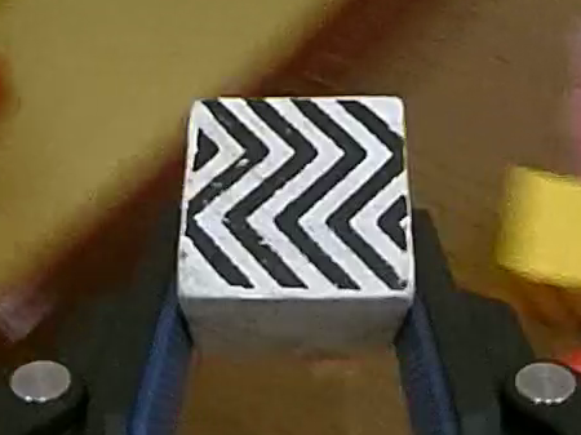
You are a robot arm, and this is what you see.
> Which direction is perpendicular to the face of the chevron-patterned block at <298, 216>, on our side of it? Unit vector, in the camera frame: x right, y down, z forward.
(-0.02, -0.41, -0.91)
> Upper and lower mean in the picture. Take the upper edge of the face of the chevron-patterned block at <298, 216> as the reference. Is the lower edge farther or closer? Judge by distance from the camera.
Closer.
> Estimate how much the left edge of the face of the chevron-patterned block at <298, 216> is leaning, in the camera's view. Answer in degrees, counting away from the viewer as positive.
0
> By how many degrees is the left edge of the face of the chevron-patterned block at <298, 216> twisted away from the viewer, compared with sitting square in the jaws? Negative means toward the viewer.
1
